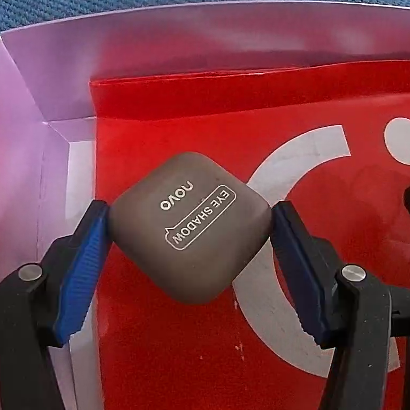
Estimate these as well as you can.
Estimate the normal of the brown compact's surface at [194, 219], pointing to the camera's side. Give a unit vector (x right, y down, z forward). x=0.12, y=-0.48, z=-0.87
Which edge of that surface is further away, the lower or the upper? upper
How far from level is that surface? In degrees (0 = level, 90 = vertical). 10 degrees
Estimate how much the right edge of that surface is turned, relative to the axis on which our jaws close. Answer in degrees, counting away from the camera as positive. 4
